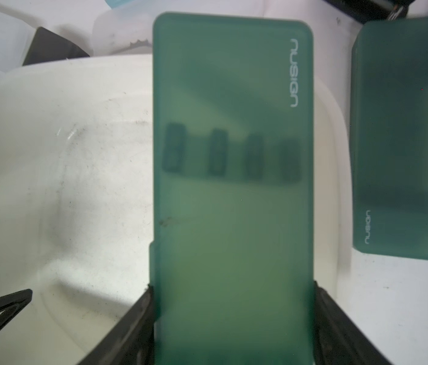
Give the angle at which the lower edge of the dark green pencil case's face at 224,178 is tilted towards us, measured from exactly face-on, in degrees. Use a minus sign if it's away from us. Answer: 4
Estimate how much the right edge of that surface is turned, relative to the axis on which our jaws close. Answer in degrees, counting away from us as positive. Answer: 3
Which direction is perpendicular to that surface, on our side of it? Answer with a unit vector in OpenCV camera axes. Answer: x=-0.03, y=-0.05, z=-1.00
